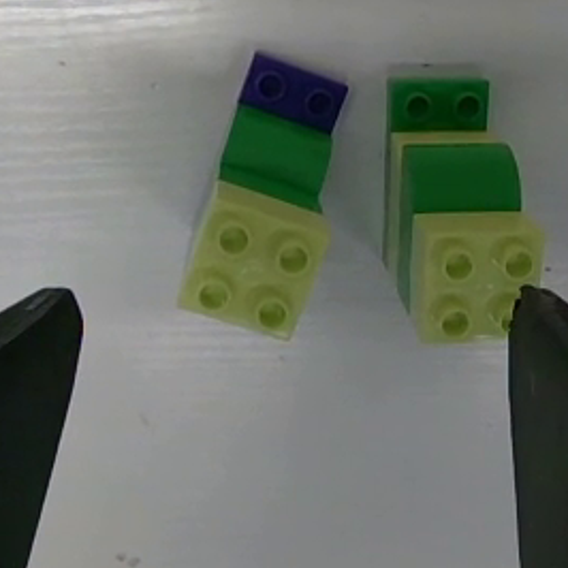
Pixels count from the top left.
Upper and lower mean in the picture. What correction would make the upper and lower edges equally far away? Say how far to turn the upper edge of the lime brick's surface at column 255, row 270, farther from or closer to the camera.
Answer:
Turn it 15 deg farther from the camera
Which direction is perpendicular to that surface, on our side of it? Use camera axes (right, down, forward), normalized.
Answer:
x=0.04, y=0.28, z=-0.96
